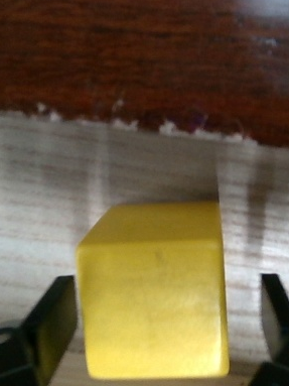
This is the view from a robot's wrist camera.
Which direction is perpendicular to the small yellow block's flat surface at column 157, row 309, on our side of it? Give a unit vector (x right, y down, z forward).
x=-0.16, y=0.19, z=-0.97

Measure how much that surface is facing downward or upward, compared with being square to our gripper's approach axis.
up by 2 deg

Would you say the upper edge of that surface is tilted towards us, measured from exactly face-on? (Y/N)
Y

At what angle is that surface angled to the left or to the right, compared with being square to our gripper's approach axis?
left by 3 deg

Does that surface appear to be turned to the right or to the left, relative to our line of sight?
left

